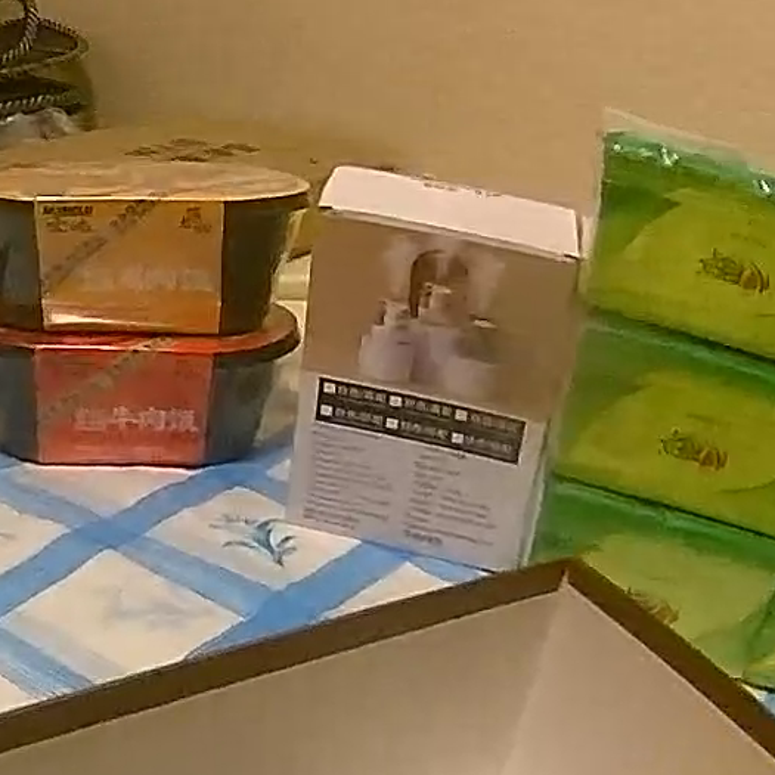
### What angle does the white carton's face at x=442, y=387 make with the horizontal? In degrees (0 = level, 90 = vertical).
89 deg

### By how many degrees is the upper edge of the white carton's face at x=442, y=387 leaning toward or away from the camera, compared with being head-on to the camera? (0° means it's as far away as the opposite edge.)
Toward by 19 deg

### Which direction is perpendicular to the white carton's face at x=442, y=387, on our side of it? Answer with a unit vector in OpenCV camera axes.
x=-0.17, y=0.33, z=-0.93

